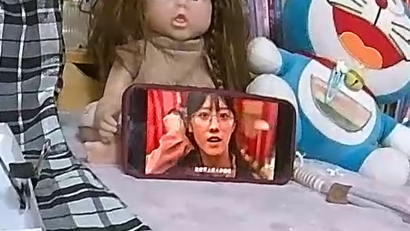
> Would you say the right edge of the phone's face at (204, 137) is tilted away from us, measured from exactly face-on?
yes
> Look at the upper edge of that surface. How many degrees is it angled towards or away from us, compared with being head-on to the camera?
towards by 5 deg
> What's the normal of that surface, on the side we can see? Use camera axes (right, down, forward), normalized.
x=0.40, y=0.04, z=-0.92
